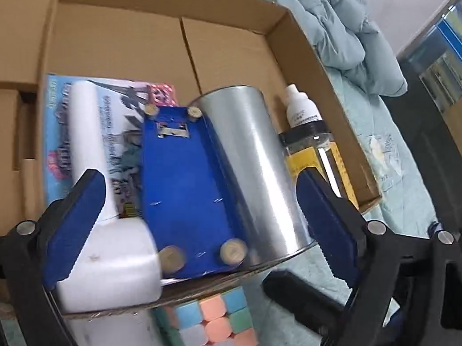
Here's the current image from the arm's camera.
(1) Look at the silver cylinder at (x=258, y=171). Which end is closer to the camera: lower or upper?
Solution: lower
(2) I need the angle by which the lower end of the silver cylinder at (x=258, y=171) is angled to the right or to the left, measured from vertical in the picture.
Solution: right by 16°
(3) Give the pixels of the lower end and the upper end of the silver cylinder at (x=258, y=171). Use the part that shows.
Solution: (x=282, y=258) and (x=232, y=84)
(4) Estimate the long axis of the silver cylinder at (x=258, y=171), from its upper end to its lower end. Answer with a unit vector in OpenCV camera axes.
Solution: x=0.25, y=0.94, z=-0.22
